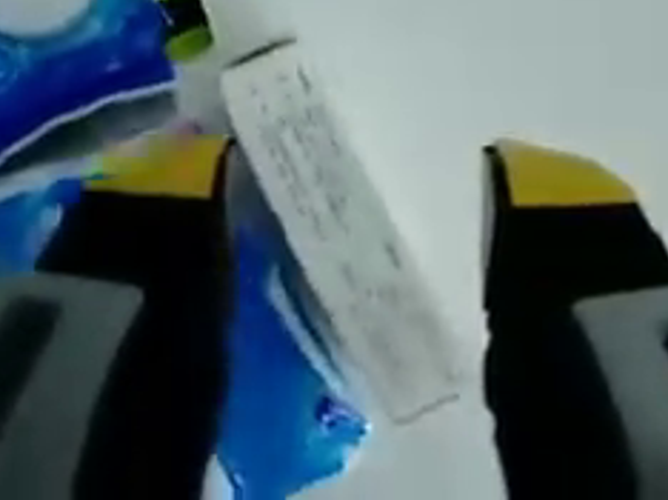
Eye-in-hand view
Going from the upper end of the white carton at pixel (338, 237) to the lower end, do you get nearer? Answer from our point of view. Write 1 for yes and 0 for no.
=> 0
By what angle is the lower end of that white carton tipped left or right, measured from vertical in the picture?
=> 28 degrees right
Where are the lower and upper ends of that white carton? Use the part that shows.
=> (437, 407) and (251, 56)
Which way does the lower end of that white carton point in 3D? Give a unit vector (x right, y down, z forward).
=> x=0.43, y=0.88, z=0.20
